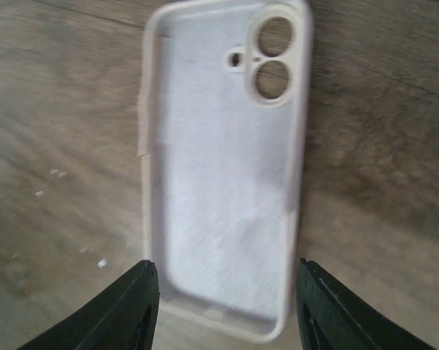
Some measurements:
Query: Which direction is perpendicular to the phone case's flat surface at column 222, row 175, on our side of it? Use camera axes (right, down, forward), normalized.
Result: x=-0.44, y=0.14, z=-0.89
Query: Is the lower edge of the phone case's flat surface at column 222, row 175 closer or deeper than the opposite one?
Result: Deeper.
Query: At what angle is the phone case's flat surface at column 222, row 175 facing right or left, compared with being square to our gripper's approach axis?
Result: 25° left.
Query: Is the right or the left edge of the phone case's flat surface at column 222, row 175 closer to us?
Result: Right.
